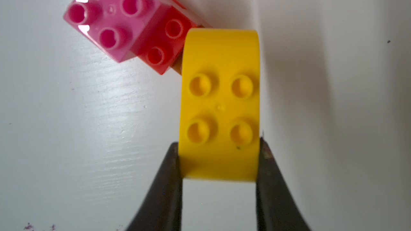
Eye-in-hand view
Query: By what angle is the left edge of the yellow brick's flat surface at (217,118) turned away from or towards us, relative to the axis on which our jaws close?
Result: away by 3 degrees
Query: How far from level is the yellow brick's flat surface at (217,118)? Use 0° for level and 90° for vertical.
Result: 12 degrees
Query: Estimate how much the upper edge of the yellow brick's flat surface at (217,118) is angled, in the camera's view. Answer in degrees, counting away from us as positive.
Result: -12
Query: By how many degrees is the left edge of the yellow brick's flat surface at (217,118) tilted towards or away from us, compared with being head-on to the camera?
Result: away by 2 degrees
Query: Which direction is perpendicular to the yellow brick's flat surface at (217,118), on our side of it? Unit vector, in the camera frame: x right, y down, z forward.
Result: (-0.10, 0.20, -0.97)
